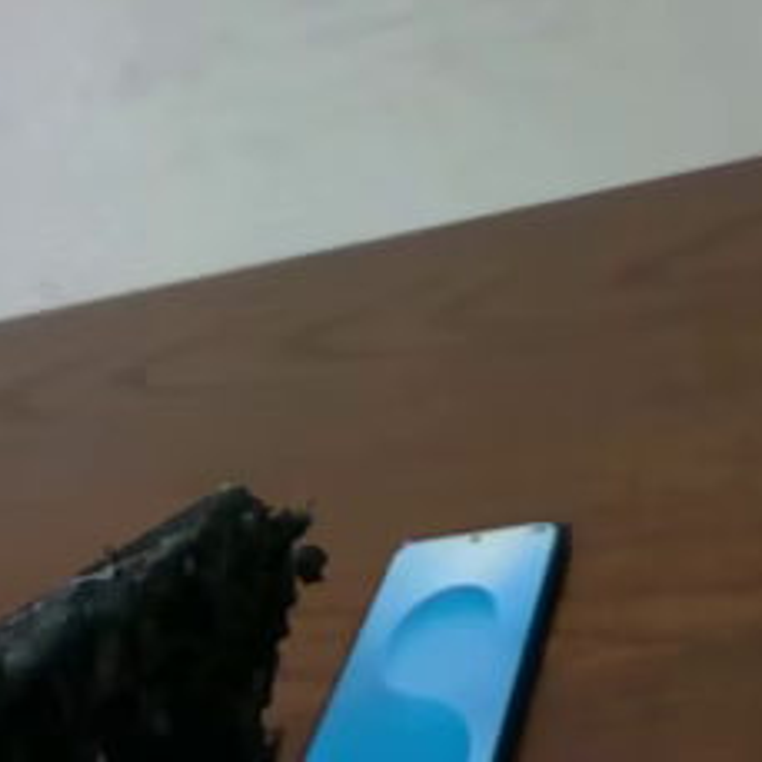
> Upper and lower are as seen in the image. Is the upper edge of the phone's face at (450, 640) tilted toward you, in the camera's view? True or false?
false
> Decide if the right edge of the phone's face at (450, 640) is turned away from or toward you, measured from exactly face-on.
toward
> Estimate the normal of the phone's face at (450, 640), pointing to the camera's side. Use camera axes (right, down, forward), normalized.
[-0.42, -0.75, -0.51]
